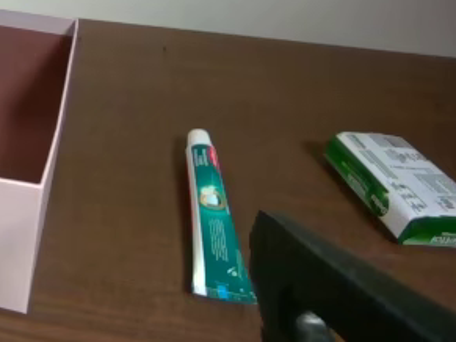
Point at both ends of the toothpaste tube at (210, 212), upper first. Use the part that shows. (197, 130) and (223, 303)
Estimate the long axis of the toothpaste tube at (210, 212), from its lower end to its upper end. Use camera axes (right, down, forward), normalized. x=-0.10, y=-0.71, z=0.70
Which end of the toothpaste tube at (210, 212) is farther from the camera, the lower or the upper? the upper end
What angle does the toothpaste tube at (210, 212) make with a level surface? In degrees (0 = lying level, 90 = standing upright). 6°
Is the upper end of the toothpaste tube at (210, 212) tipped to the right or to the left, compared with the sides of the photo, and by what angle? 8° to the left
